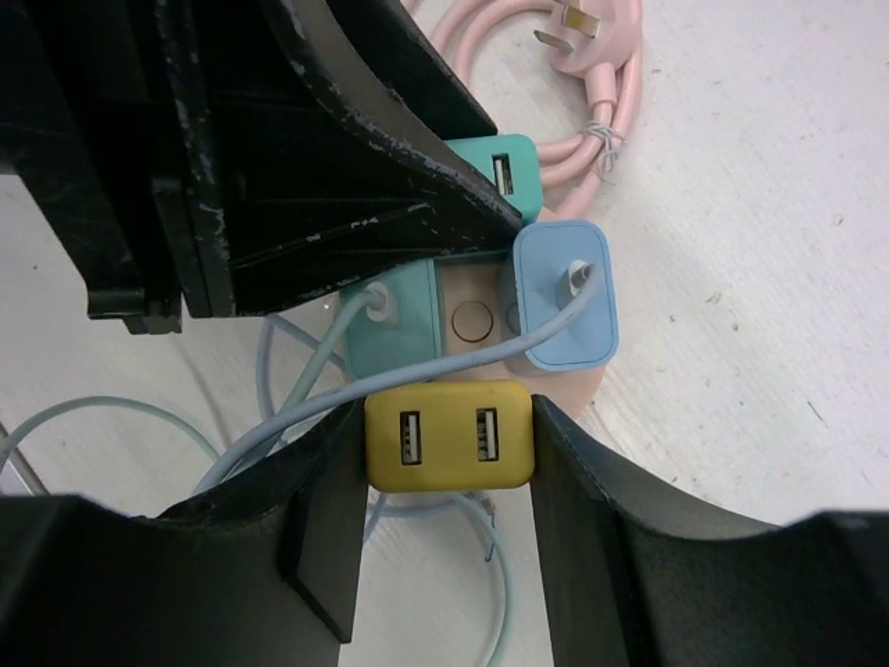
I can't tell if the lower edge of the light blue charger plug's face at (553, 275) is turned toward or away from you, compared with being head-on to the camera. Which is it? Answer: Toward
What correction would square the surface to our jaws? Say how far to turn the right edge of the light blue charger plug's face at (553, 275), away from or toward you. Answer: Turn it 4 deg toward me
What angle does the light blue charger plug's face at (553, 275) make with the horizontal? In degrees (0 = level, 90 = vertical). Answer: 4 deg
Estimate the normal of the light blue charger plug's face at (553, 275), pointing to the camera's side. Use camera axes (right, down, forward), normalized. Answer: [0.06, -0.13, -0.99]
